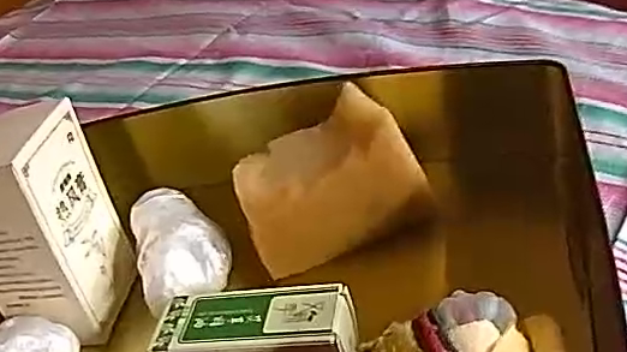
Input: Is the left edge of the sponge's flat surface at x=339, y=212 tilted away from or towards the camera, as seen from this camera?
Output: Towards.
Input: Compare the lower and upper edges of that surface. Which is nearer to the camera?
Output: Upper.
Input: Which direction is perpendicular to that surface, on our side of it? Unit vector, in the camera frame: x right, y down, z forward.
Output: (0.27, 0.53, -0.81)
